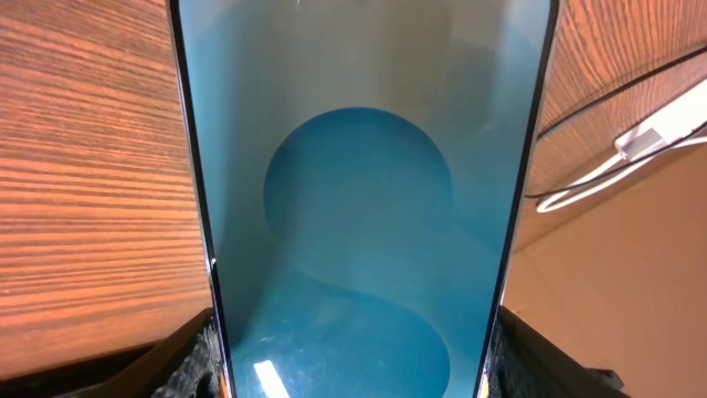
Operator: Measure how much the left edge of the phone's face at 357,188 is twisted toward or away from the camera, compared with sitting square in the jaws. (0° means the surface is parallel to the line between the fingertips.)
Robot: 1 deg toward the camera
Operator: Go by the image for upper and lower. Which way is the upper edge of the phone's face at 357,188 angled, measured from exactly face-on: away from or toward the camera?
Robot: Toward the camera
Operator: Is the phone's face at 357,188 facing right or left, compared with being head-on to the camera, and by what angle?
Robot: 2 deg right
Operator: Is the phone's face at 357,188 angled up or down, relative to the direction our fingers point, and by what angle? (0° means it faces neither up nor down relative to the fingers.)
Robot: 8 deg up
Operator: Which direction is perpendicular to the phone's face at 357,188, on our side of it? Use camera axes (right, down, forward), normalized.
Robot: (0.02, 0.31, -0.95)
